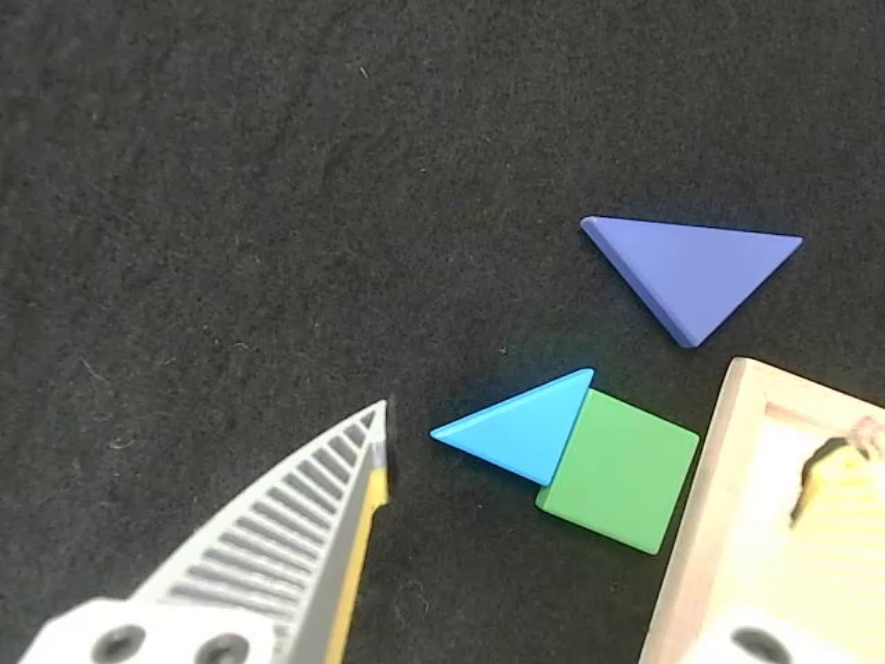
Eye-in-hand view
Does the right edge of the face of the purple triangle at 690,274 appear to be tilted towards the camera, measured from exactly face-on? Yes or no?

no

